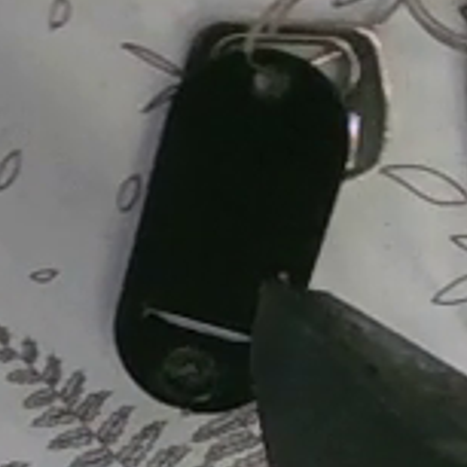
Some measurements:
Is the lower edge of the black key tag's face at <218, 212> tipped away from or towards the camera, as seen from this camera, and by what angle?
22° away
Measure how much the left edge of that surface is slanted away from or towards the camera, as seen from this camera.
3° away
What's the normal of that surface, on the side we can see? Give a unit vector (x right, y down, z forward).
(-0.04, 0.38, -0.92)
